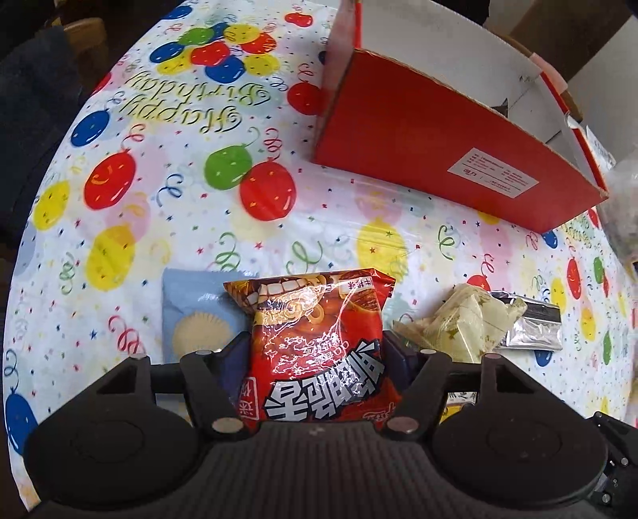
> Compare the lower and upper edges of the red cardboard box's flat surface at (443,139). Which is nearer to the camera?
Upper
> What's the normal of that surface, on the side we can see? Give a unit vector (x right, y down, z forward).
x=-0.11, y=0.94, z=-0.31
